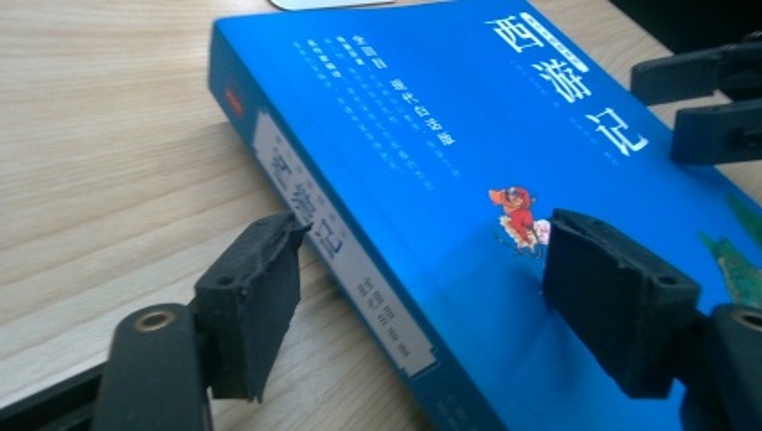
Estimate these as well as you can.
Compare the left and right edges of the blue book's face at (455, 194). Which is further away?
the right edge
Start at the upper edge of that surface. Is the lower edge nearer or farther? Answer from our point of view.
nearer
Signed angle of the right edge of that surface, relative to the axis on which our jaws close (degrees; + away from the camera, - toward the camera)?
18
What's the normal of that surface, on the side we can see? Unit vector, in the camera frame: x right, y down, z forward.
x=0.31, y=-0.52, z=-0.79
